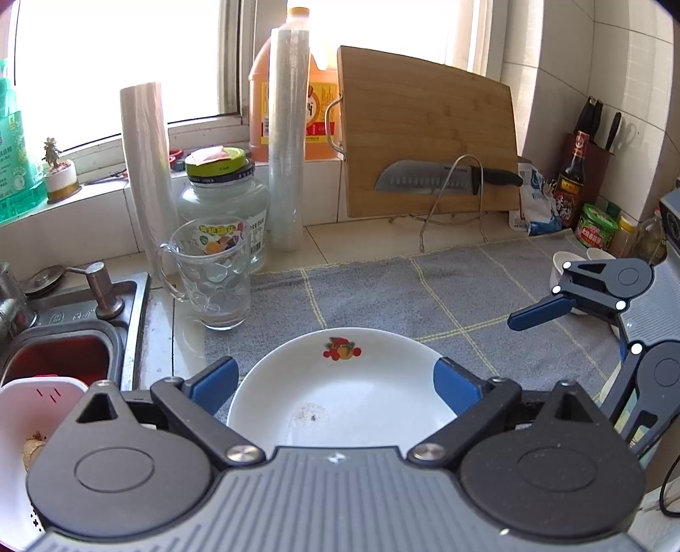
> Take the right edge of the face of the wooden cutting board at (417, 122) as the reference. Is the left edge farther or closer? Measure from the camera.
closer
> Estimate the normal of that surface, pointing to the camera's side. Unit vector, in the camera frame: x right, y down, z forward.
x=0.36, y=0.21, z=-0.91
